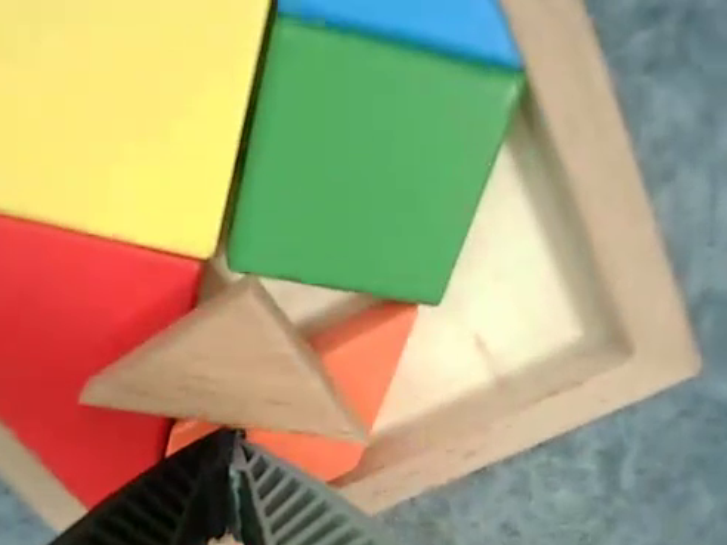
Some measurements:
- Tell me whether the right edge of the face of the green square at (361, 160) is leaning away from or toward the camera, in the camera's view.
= Away
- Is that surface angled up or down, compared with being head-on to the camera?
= Down
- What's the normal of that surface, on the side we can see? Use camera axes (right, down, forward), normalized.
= x=0.15, y=0.37, z=-0.92
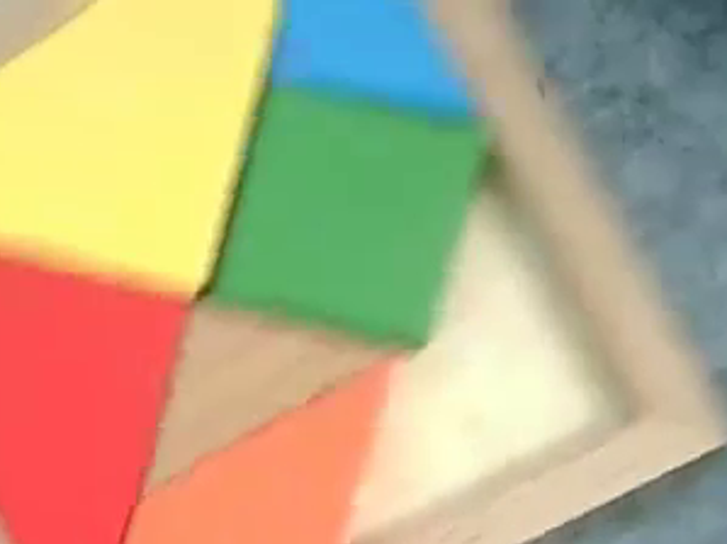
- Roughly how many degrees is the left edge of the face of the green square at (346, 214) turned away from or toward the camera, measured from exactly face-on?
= Toward by 6 degrees
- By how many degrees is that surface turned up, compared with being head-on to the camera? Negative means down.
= 10
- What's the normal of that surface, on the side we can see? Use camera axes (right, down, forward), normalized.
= x=0.12, y=-0.12, z=-0.99
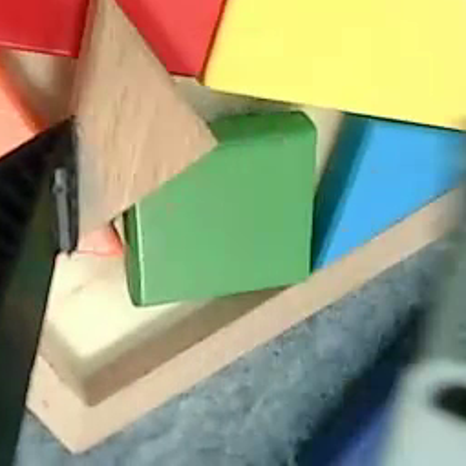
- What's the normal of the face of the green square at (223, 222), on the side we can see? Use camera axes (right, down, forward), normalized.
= x=0.40, y=0.53, z=-0.75
